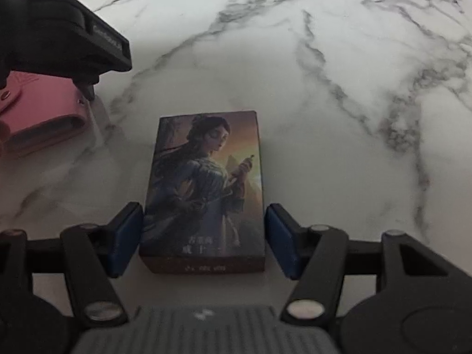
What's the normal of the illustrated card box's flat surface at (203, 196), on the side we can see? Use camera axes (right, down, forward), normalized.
[-0.05, -0.53, -0.85]
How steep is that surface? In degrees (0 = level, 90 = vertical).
2°
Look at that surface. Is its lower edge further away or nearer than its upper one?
Nearer
